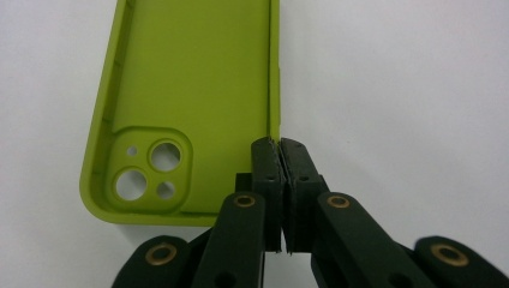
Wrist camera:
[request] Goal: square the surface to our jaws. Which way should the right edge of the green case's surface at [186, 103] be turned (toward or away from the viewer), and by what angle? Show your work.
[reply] Normal (right, down, forward): x=0.08, y=-0.23, z=-0.97
Line between the fingertips: x=1.00, y=0.01, z=0.01
Result: Turn it 4° toward the viewer
